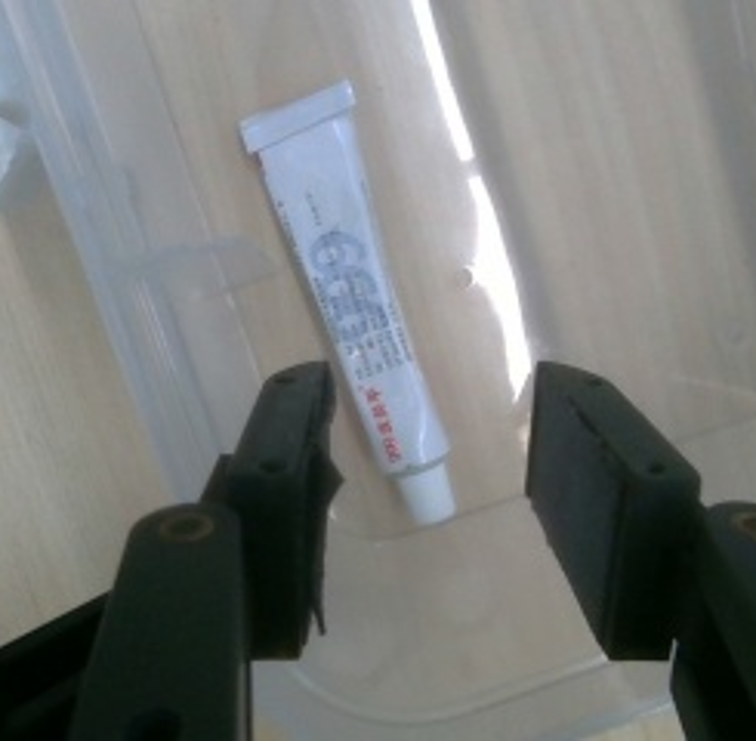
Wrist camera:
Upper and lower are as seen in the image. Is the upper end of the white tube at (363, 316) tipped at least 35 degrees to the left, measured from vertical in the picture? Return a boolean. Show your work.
Ends: upper (286, 102); lower (438, 520)
Result: false
